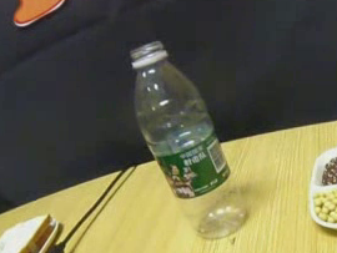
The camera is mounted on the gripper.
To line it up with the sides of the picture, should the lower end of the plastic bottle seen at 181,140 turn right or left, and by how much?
turn it 23° left
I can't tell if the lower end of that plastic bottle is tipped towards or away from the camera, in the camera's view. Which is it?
away from the camera
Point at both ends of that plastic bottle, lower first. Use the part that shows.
226,236 and 144,44
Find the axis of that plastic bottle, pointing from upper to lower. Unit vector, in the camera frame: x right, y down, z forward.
x=0.38, y=0.91, z=0.16
